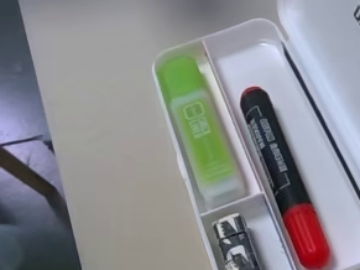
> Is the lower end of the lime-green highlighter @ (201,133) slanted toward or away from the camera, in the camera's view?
toward
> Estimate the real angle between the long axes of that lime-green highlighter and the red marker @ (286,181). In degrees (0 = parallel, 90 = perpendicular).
3 degrees
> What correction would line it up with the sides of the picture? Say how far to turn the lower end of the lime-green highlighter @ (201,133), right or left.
turn it left by 19 degrees
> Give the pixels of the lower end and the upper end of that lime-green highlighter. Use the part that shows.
(226,203) and (175,57)
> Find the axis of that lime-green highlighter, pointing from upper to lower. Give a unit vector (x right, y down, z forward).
(0.20, 0.67, -0.71)
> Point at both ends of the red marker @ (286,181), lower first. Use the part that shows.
(318,268) and (251,87)
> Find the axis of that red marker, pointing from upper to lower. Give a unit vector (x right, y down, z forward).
(0.18, 0.70, -0.69)
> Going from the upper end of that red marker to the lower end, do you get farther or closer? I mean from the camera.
closer
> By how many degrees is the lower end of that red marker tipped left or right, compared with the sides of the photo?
right by 20 degrees
